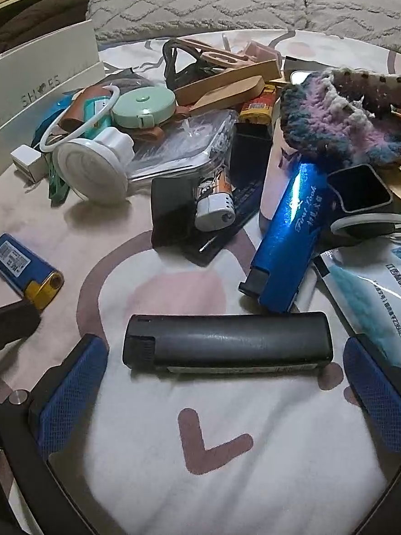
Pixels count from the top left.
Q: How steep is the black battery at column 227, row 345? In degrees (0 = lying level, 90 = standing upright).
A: 1°.
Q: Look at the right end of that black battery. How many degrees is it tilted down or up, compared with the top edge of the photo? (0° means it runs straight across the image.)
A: 1° up.
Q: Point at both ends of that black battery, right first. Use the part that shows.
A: column 332, row 340 and column 122, row 342
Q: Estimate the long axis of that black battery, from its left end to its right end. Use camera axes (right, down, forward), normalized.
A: (0.99, -0.03, -0.16)
